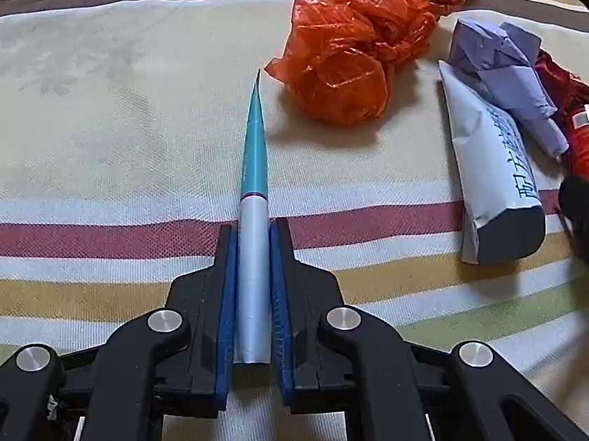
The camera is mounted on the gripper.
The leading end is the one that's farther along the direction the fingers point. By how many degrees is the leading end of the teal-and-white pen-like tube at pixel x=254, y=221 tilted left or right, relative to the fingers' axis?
right by 1°
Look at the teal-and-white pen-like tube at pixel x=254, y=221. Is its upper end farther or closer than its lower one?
farther
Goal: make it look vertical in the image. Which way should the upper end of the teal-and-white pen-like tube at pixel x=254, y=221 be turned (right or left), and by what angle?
0°
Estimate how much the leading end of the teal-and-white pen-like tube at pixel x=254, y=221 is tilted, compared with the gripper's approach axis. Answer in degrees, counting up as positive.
27
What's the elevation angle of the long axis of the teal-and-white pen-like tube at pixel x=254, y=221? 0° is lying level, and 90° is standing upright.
8°
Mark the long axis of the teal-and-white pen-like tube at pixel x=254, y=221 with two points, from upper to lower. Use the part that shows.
x=255, y=78 and x=252, y=363
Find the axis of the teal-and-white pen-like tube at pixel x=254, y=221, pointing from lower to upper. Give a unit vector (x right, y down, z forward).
x=-0.06, y=-0.81, z=0.58
